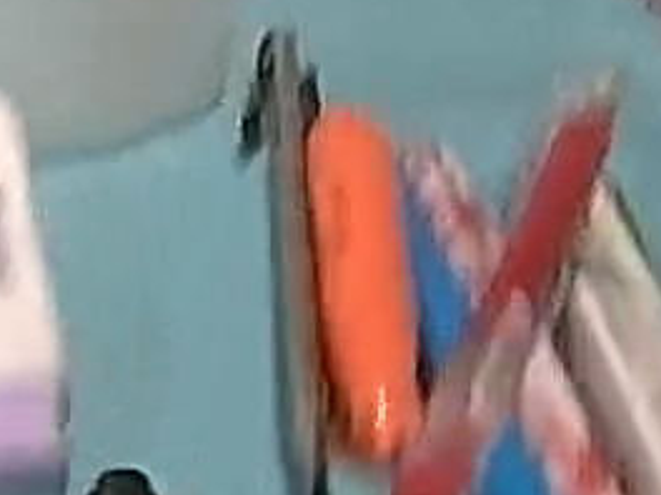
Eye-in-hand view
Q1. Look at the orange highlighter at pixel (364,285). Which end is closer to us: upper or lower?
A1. Lower.

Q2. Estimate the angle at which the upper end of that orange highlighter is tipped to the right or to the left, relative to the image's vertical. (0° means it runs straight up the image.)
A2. Left by 4 degrees.

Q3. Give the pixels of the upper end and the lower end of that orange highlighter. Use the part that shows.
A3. (349,108) and (376,464)

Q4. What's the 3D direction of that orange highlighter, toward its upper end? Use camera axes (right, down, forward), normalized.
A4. (-0.03, -0.66, 0.75)

